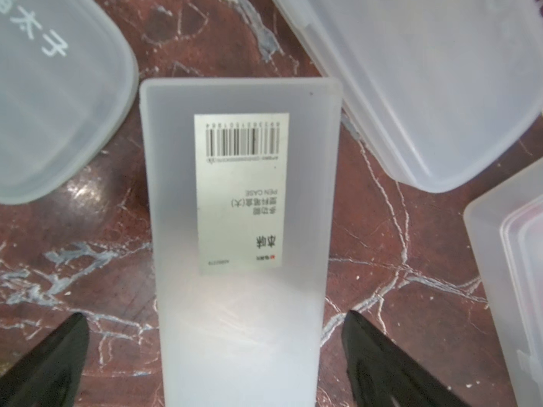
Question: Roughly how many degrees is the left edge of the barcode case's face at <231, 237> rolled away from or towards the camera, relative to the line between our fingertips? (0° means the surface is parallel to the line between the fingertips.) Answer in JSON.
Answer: {"direction": "towards", "degrees": 9}

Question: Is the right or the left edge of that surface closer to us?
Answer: left

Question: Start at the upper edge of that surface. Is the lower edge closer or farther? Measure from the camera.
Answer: farther

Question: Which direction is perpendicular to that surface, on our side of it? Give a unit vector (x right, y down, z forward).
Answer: [0.35, 0.34, -0.87]

